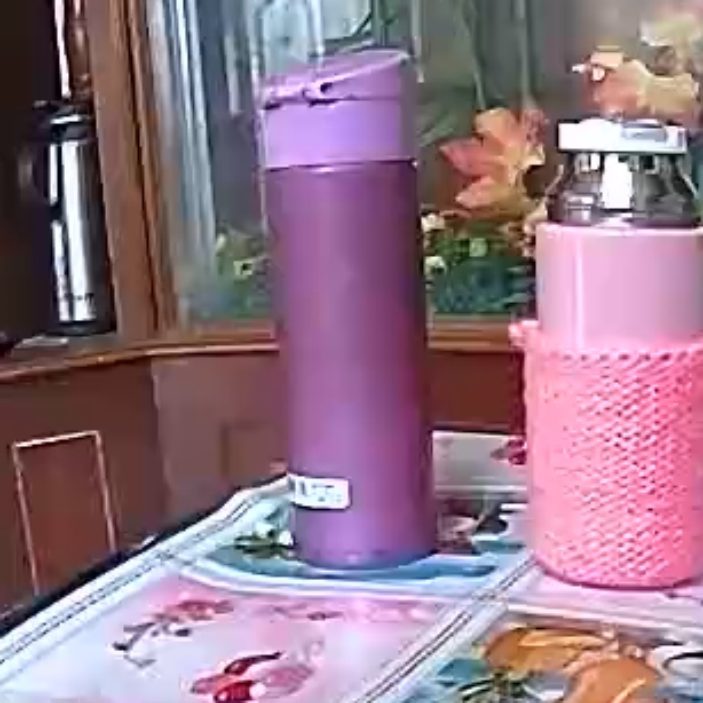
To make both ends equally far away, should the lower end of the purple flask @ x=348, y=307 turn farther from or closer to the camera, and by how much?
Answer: turn it 6 degrees closer to the camera
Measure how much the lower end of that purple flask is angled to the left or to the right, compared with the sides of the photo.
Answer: 4 degrees right
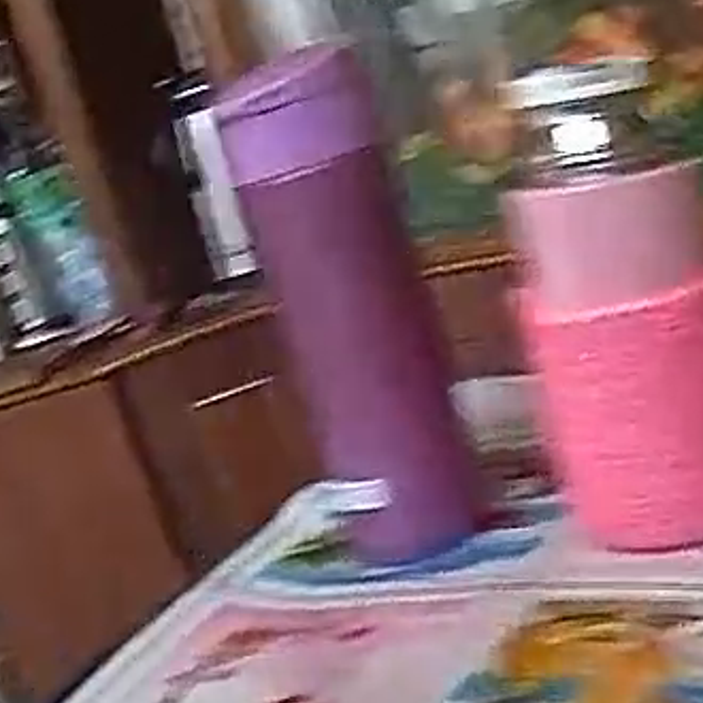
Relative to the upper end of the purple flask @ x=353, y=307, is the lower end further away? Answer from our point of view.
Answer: yes
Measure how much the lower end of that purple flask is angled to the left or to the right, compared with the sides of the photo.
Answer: 19 degrees right
